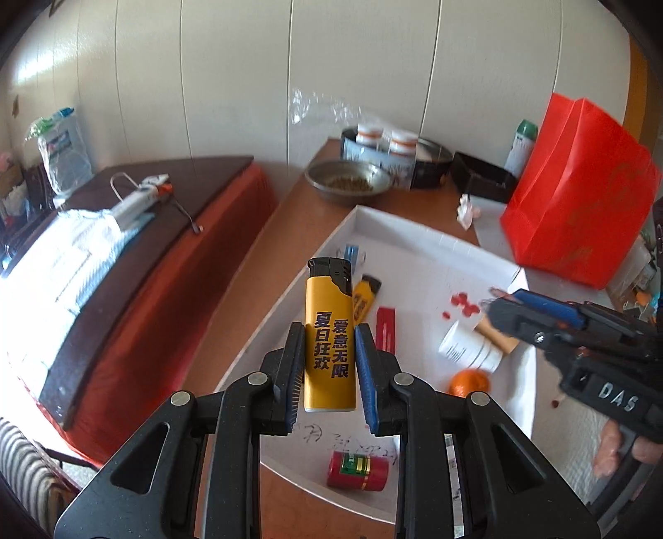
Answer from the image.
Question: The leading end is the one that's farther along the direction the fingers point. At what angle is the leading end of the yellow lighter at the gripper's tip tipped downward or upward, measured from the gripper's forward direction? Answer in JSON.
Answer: {"direction": "up", "degrees": 47}

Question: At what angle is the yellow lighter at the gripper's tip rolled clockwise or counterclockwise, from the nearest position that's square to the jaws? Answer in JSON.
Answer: {"direction": "CCW", "degrees": 3}

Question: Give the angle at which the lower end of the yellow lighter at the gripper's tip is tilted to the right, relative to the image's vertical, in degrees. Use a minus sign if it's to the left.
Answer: 2

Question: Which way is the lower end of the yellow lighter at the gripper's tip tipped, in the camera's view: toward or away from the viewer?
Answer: toward

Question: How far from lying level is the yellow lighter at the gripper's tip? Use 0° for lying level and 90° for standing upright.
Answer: 16 degrees

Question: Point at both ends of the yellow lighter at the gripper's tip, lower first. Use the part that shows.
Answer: [333, 411] and [327, 257]

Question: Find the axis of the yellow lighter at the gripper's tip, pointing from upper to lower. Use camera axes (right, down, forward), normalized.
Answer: (0.04, 0.88, -0.47)

